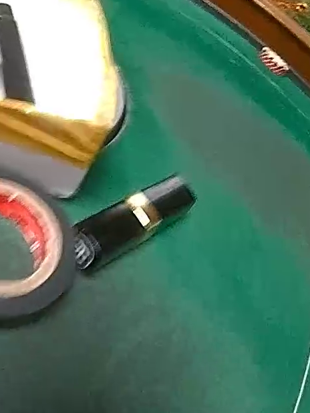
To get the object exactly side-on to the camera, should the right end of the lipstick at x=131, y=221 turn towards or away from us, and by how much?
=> Turn it 44° towards us.
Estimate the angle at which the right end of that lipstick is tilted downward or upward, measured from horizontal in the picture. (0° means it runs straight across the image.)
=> 34° up.
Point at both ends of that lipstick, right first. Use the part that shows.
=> x=187, y=182 and x=73, y=258
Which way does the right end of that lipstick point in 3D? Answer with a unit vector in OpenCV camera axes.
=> [0.57, -0.37, 0.73]
